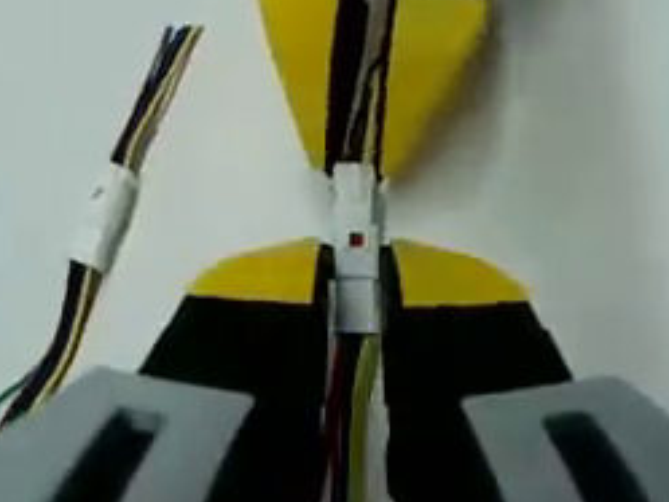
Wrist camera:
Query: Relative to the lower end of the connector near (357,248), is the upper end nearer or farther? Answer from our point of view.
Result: farther
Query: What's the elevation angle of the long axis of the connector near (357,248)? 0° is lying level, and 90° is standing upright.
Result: 1°
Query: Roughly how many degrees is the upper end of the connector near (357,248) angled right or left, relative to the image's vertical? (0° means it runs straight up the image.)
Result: 1° left
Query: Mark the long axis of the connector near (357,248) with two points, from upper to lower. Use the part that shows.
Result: (355,164) and (359,332)
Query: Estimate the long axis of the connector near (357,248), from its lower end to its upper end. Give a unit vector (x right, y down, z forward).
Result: (0.00, -0.95, 0.30)
